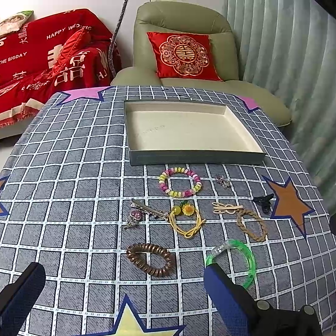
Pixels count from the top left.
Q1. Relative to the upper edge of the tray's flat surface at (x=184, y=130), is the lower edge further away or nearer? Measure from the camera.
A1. nearer

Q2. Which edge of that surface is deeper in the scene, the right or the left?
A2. right

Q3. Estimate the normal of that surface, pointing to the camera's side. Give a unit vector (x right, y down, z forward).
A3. [0.13, -0.71, -0.69]

